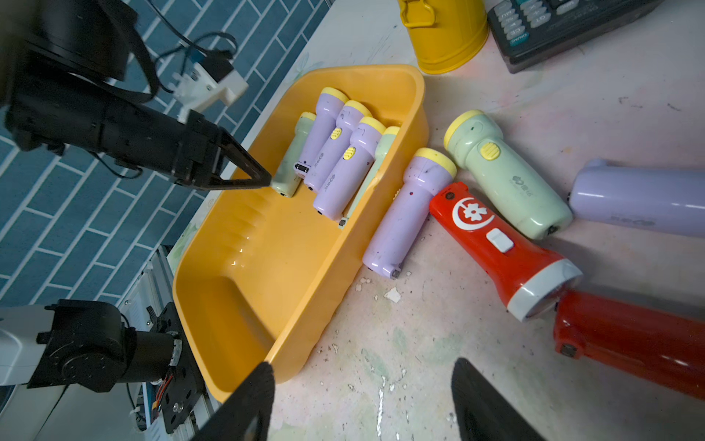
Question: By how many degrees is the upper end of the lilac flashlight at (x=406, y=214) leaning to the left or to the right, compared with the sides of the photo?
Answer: right by 27 degrees

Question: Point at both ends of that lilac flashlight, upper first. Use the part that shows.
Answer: (x=438, y=152) and (x=376, y=272)

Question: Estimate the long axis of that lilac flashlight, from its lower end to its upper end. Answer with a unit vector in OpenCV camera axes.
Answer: [0.49, -0.87, 0.02]

